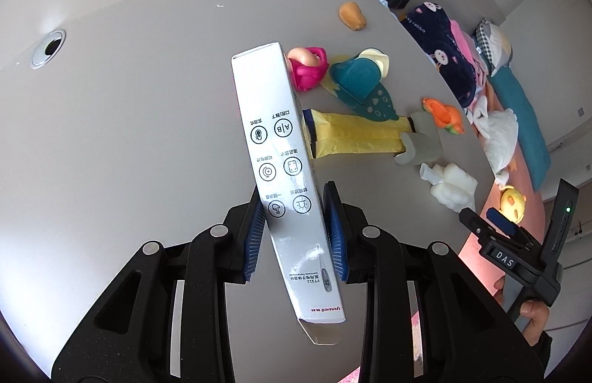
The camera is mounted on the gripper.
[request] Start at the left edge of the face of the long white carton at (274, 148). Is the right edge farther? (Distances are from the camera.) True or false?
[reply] false
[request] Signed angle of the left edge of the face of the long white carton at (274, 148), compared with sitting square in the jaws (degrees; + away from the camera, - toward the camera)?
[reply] 8
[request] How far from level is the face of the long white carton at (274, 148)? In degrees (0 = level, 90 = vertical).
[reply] 36 degrees
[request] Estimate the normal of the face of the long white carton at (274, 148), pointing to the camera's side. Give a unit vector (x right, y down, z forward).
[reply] [-0.13, 0.23, -0.96]
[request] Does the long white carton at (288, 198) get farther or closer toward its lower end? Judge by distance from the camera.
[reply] farther
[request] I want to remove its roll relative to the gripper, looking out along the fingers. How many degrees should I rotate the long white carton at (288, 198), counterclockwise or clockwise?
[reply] turn it 14 degrees clockwise
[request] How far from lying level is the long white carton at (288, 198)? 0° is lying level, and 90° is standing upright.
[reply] 15 degrees
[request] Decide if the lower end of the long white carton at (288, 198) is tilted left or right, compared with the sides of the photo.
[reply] right
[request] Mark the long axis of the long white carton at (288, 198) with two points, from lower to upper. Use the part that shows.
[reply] (327, 345) and (255, 46)
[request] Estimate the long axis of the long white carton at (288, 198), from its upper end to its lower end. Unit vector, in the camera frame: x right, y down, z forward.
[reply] [0.22, 0.96, 0.18]
